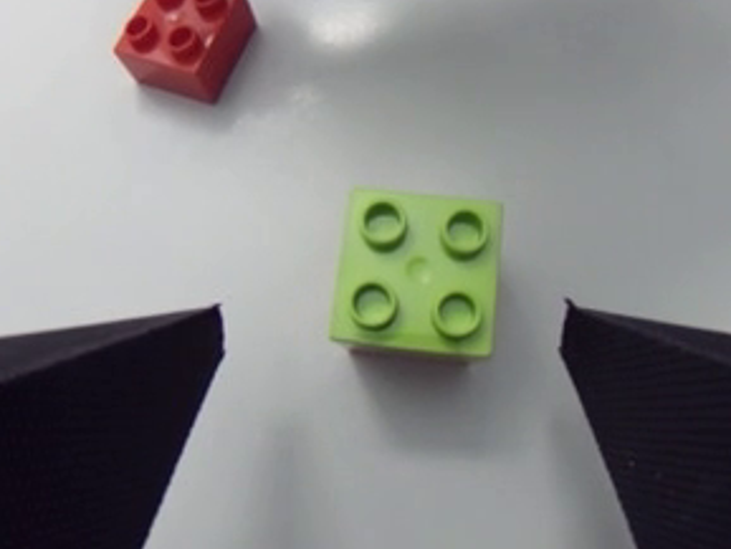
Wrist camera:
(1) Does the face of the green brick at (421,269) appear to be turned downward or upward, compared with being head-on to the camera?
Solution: upward
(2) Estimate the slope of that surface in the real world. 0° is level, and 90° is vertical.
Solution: 0 deg
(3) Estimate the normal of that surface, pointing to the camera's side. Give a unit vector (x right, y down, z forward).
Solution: (-0.07, -0.18, -0.98)
